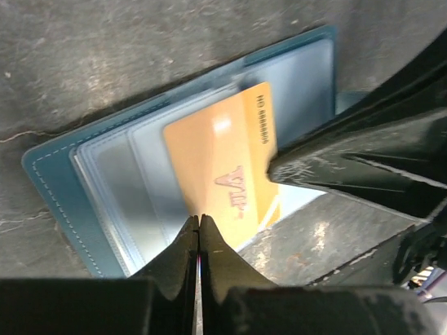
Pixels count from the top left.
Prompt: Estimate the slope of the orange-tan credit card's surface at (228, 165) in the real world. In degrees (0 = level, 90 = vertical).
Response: 3°

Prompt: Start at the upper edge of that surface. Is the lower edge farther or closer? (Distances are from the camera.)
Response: farther

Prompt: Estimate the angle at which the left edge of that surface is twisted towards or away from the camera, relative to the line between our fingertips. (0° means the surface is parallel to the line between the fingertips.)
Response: 29° towards

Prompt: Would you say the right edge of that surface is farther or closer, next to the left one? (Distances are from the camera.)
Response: farther

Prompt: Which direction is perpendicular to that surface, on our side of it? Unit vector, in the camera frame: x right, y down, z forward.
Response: x=0.54, y=0.35, z=-0.76

